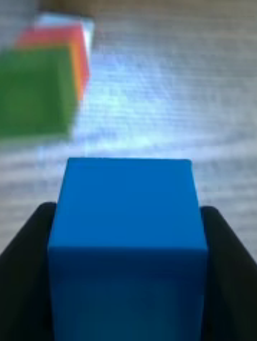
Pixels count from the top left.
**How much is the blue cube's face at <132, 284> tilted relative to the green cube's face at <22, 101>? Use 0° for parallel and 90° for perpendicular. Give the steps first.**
Normal (right, down, forward): [0.00, 0.45, -0.89]
Other normal: [0.04, 0.42, -0.91]
Result: 3°

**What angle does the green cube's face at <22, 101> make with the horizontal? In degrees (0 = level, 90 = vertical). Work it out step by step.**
Normal (right, down, forward): [0.04, 0.42, -0.91]
Up: [0.00, 0.43, -0.90]
Result: 3°

